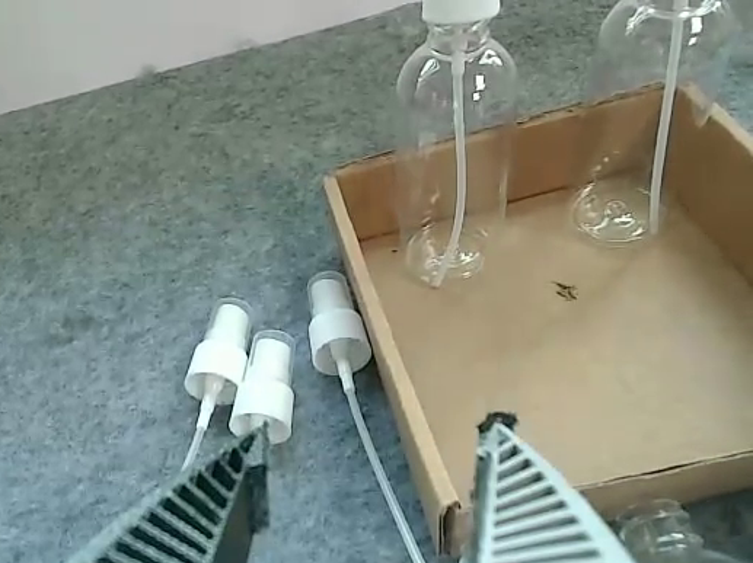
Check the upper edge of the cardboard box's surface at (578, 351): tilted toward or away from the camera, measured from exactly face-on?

Away.

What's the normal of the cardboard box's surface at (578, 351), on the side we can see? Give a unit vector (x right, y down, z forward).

(-0.07, -0.66, -0.75)

